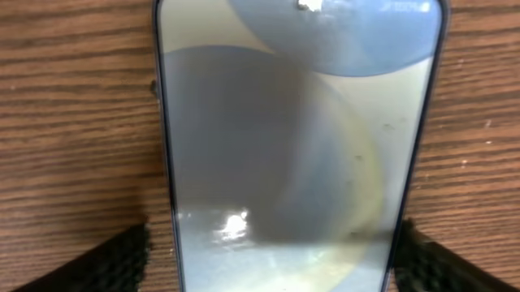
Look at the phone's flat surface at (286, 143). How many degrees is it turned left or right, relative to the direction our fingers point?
Right by 1°
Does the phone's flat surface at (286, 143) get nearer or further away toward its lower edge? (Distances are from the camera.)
Further away
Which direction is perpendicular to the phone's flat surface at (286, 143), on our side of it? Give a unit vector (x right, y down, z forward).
(0.02, 0.31, -0.95)
